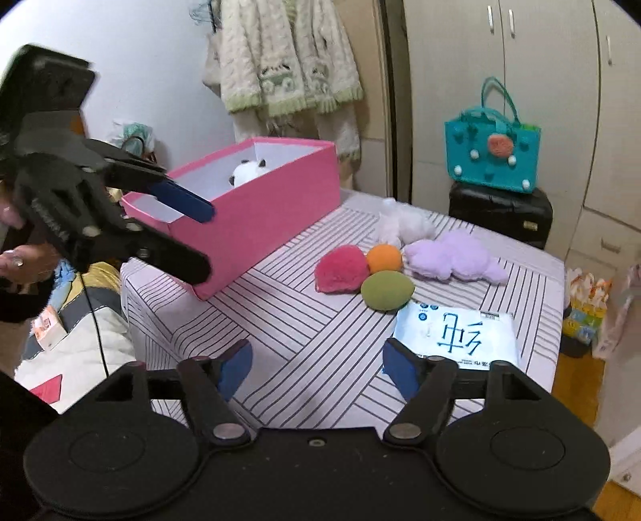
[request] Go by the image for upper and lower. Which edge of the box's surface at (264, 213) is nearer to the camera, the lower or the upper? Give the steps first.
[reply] Normal (right, down, forward): [0.77, 0.32, -0.55]
Result: upper
